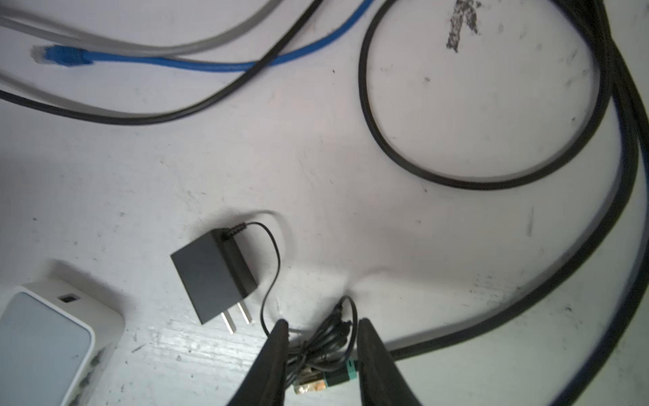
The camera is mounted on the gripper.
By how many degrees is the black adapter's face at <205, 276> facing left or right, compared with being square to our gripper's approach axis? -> left by 4 degrees
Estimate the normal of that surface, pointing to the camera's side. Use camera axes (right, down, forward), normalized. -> [-0.04, -0.09, -1.00]
